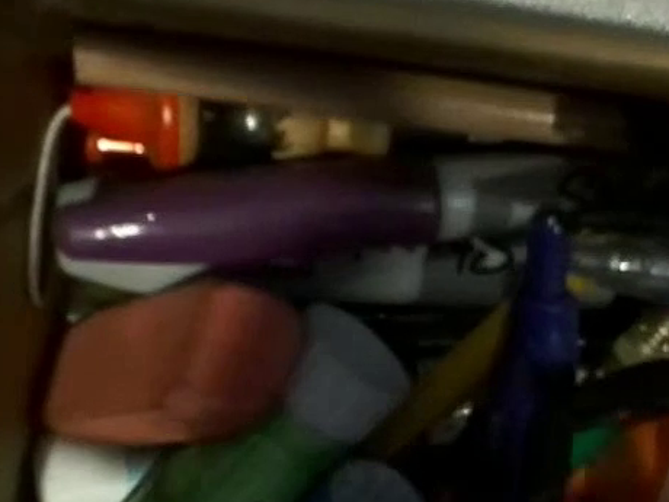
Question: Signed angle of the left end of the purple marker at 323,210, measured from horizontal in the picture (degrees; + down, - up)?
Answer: 6

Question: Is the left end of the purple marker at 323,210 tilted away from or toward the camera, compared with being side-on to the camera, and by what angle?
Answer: Toward the camera by 3 deg

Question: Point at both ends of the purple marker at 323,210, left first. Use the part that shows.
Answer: 55,238 and 568,185

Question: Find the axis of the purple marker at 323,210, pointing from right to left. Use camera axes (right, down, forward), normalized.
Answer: [-0.99, 0.13, -0.05]

